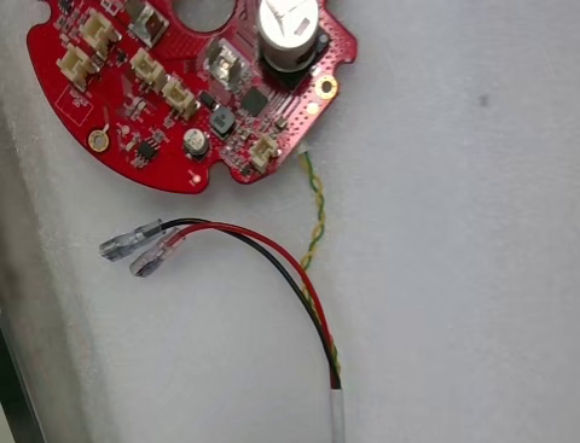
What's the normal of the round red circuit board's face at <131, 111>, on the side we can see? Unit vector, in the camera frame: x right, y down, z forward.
x=0.00, y=-0.11, z=-0.99
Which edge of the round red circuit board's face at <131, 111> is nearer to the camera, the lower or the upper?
The lower edge.
